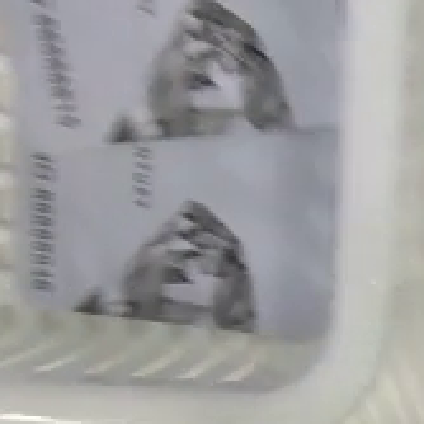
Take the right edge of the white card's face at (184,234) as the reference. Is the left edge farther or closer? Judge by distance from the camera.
Farther.
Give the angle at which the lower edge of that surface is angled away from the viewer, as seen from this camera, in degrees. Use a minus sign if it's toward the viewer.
1
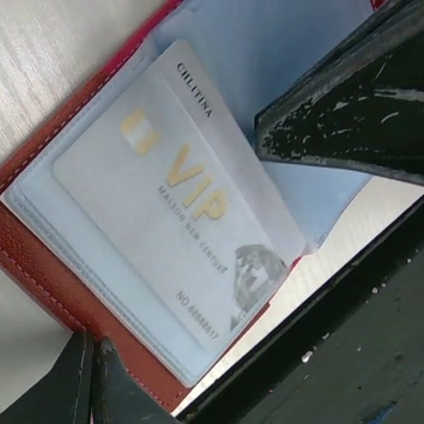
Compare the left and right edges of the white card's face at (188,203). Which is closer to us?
Left.
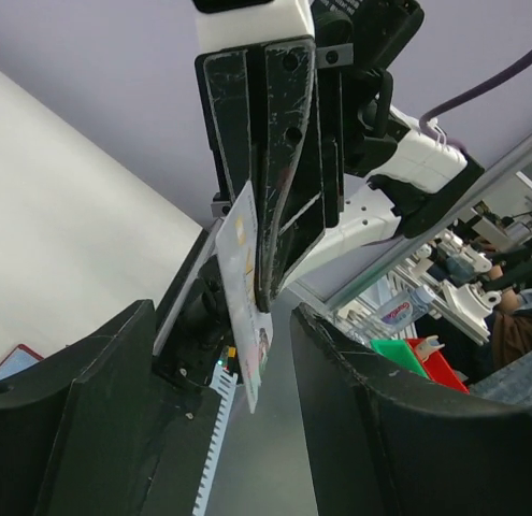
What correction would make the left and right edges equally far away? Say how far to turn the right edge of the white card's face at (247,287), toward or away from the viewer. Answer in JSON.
{"turn": "toward", "degrees": 75}
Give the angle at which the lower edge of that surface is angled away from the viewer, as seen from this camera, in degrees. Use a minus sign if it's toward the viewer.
0
